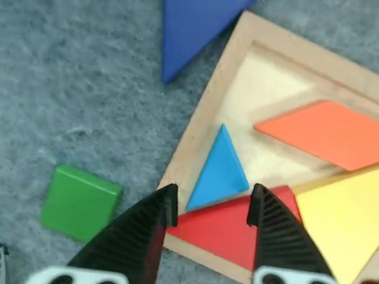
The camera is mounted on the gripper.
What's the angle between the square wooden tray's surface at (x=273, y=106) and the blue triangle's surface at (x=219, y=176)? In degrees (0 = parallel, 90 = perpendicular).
2°
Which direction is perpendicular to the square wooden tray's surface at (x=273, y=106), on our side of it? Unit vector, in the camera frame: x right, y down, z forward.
[-0.15, 0.23, -0.96]
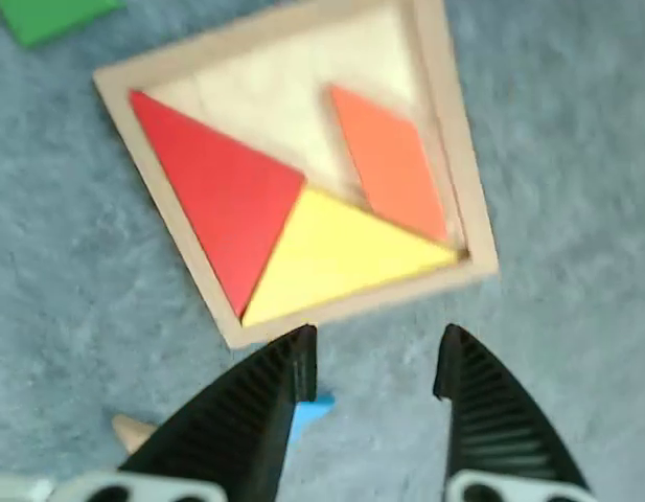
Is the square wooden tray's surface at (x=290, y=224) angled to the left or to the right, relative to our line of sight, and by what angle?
5° left
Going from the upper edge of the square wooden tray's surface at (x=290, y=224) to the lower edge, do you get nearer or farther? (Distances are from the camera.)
Farther
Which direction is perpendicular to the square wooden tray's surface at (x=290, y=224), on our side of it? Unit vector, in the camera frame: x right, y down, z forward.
[-0.02, 0.37, -0.93]
